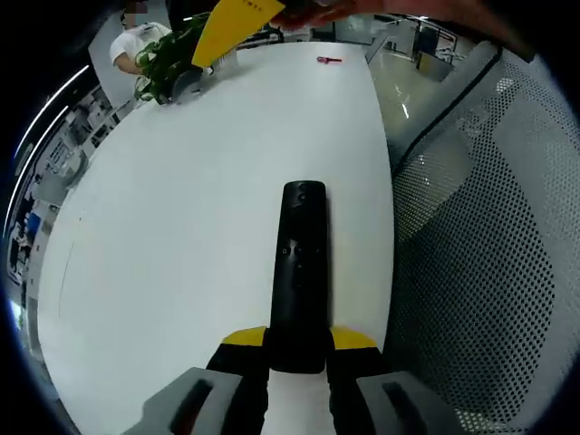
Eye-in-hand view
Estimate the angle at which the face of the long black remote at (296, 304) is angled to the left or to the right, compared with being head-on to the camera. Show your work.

Normal (right, down, forward): x=-0.09, y=-0.47, z=-0.88
Result: To the left by 4°.

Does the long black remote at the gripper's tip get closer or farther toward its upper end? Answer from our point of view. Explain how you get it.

Ends: upper (303, 181); lower (299, 372)
Axis, lower to upper (right, down, forward): x=0.05, y=-0.89, z=0.46
Result: Farther.

